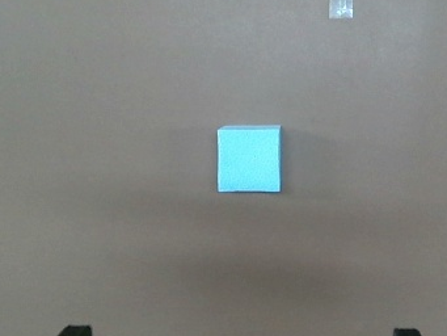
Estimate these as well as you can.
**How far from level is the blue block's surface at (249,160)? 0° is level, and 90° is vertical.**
5°.

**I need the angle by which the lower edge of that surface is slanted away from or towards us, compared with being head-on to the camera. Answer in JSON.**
{"direction": "away", "degrees": 5}

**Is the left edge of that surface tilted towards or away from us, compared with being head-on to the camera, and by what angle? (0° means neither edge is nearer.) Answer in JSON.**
{"direction": "away", "degrees": 7}

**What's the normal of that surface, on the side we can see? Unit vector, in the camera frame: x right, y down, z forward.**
x=-0.17, y=0.11, z=-0.98

